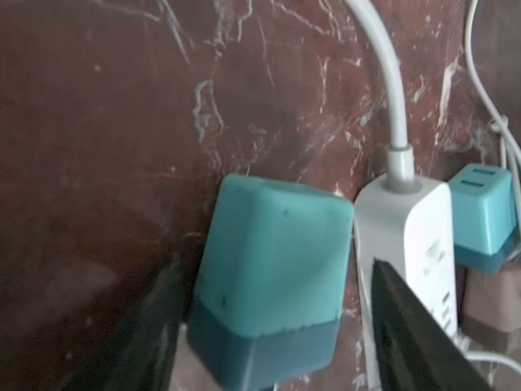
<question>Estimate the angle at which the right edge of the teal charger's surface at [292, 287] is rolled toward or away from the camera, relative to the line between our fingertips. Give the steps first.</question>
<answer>Normal (right, down, forward): x=0.59, y=0.22, z=-0.78
Line between the fingertips: x=1.00, y=0.00, z=-0.04
Result: 38 deg away</answer>
